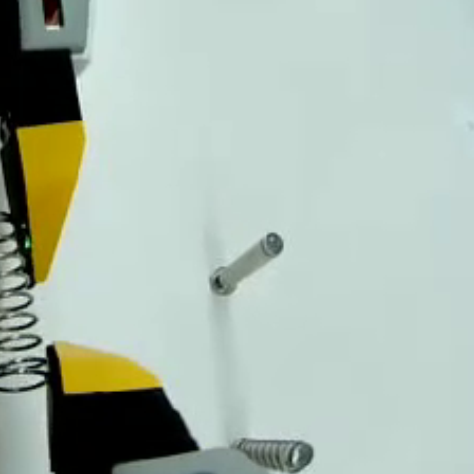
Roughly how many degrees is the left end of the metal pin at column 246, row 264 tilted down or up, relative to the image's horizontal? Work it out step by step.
Ends: left column 211, row 289; right column 280, row 237
Result: down by 37°
